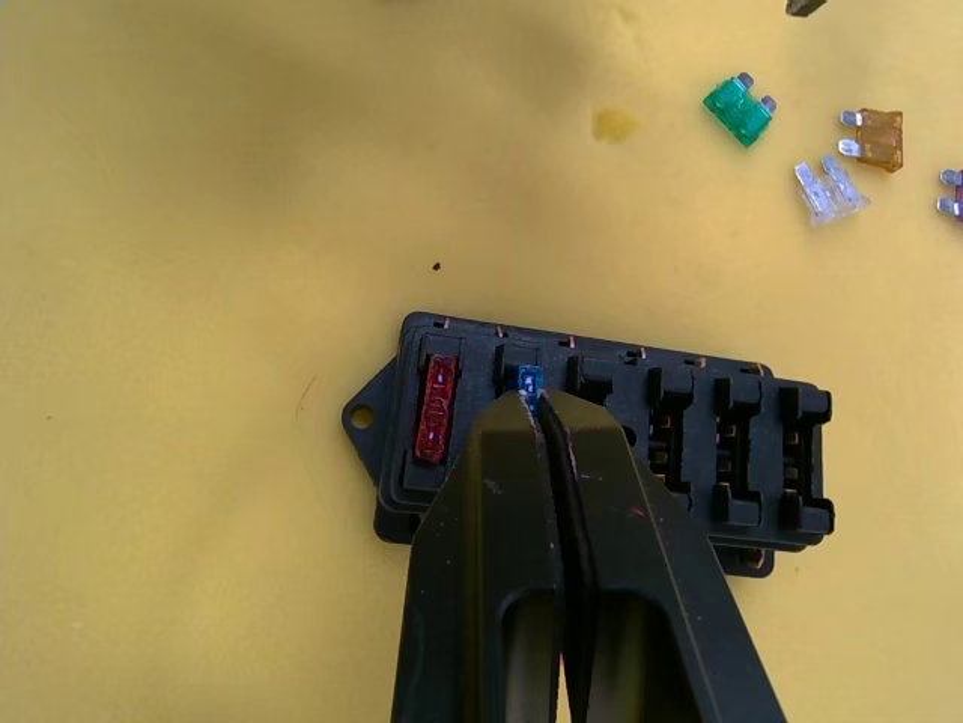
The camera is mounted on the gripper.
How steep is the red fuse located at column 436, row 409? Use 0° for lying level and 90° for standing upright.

5°

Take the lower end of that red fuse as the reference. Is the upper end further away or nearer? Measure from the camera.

Further away

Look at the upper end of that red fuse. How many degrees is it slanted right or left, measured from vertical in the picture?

Right by 9°

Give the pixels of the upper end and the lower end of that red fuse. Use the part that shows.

column 445, row 355 and column 428, row 463

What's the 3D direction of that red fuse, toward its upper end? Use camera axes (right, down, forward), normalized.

x=0.13, y=-0.95, z=0.27

